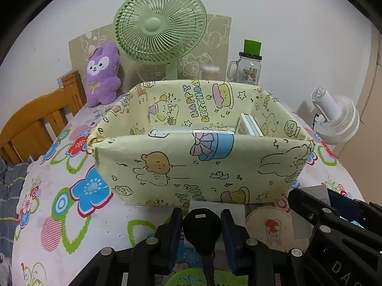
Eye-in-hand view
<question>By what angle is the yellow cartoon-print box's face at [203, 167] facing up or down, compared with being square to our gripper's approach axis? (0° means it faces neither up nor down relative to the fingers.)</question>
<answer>down by 35 degrees</answer>
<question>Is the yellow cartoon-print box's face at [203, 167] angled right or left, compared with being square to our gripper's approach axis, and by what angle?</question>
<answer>right by 4 degrees</answer>
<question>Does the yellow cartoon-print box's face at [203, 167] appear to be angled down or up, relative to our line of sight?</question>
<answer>down</answer>
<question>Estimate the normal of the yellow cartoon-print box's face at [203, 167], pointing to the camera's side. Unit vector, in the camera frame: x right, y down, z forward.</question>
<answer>(0.01, 0.63, -0.78)</answer>
